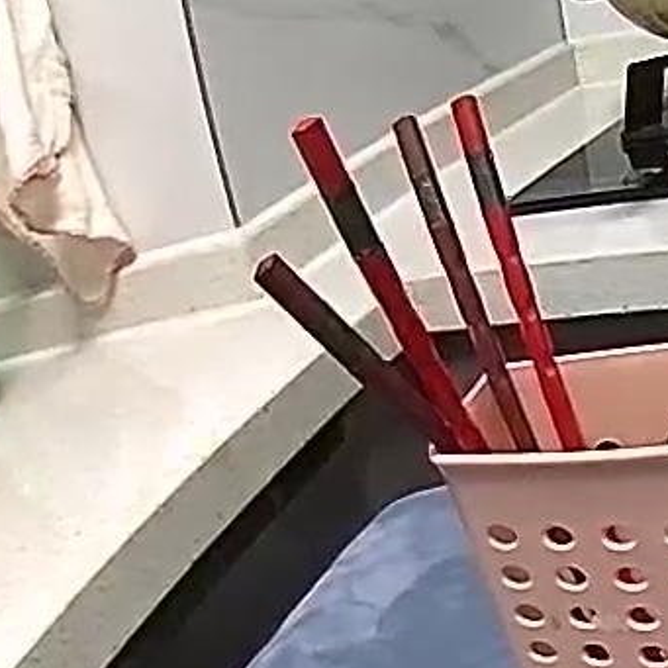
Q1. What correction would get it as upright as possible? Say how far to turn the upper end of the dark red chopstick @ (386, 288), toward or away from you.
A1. turn it away from me by 2 degrees

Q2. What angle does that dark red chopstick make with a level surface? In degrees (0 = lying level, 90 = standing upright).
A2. 80 degrees

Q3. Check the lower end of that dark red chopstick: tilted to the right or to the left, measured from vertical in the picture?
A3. right

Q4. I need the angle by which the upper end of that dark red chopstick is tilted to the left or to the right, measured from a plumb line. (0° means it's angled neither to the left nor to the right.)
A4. left by 10 degrees

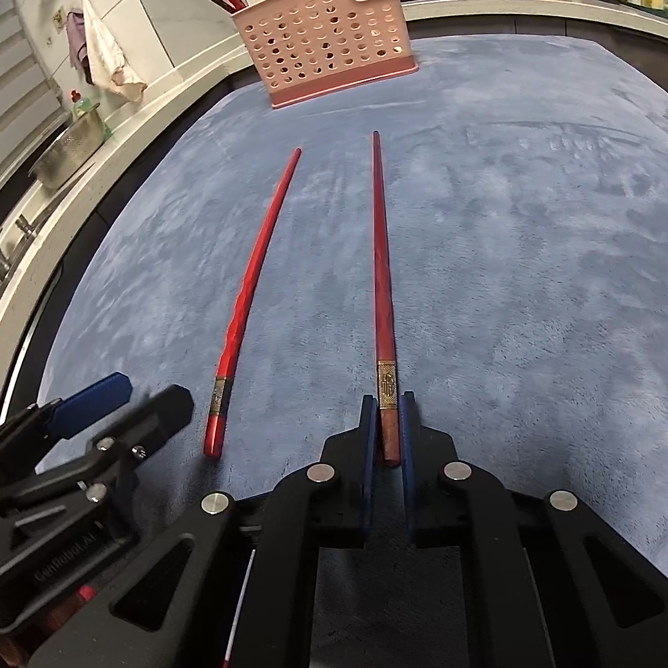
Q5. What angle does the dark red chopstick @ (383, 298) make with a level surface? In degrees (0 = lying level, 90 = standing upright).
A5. 1 degree

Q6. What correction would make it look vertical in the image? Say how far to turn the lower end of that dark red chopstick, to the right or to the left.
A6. turn it left by 3 degrees

